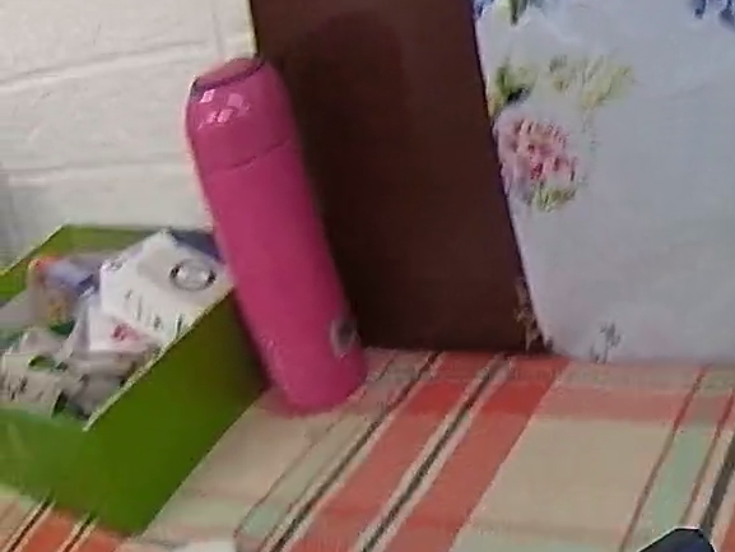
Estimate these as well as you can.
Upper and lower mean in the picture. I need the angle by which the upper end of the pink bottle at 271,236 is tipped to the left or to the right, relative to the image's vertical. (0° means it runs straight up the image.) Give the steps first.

Ends: upper 225,63; lower 332,405
Result: 17 degrees left

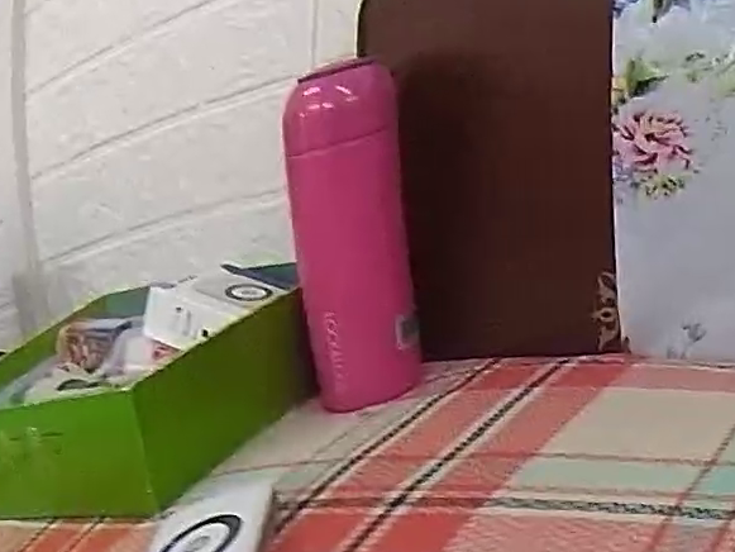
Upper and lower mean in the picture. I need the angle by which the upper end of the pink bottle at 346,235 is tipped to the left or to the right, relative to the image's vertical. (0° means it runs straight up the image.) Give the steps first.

Ends: upper 330,65; lower 376,406
Result: 8 degrees left

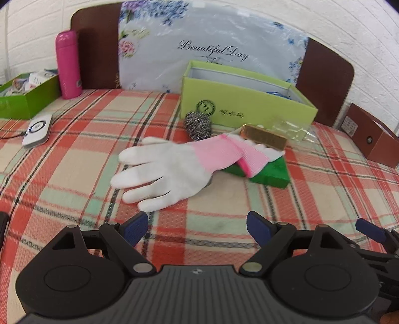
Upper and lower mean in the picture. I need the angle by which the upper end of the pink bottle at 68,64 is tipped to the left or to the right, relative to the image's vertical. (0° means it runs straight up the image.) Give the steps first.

Ends: upper 68,30; lower 71,98
Result: 3 degrees left

